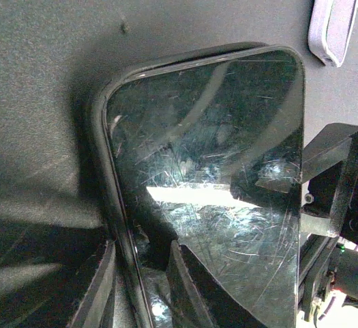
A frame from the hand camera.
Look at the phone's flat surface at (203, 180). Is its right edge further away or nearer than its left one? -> Further away
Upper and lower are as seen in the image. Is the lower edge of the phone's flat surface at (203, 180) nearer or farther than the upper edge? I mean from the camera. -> Farther
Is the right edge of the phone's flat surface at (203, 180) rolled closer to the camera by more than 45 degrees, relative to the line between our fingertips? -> Nope
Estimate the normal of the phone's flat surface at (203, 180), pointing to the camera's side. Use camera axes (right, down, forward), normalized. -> x=0.51, y=0.21, z=-0.84
